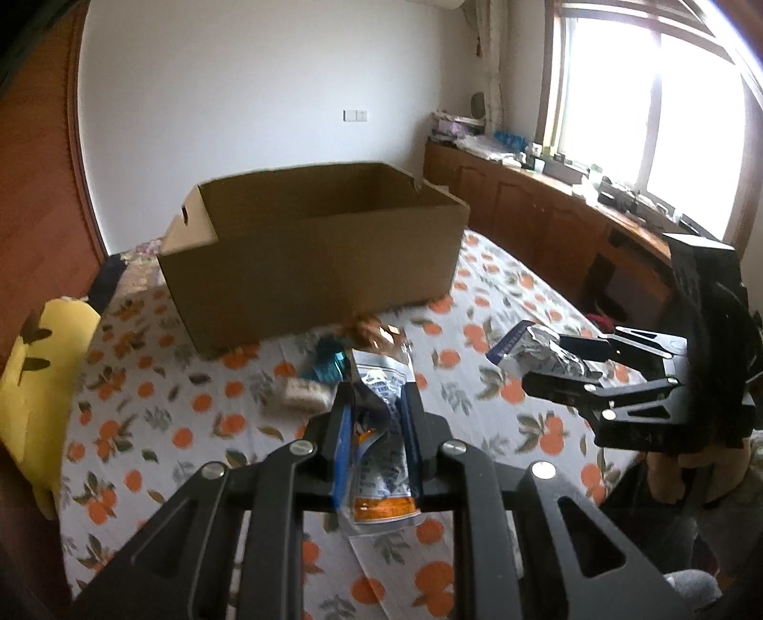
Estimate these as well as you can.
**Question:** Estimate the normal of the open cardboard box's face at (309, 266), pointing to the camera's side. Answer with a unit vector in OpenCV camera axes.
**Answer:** x=0.41, y=0.64, z=-0.66

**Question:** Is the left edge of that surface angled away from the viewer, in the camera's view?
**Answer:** no

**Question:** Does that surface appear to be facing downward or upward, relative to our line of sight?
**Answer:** down

